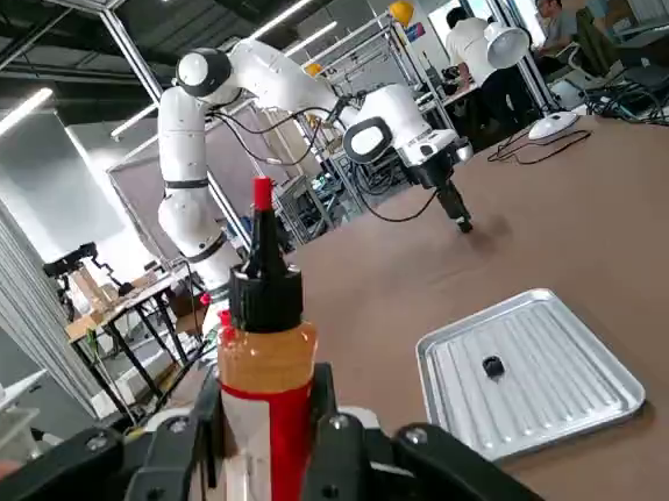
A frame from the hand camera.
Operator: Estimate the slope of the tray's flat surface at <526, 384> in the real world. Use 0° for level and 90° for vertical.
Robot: 1°
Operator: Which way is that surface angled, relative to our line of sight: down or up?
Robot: up
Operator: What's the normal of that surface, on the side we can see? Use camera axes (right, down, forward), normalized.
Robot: [-0.50, -0.83, -0.23]
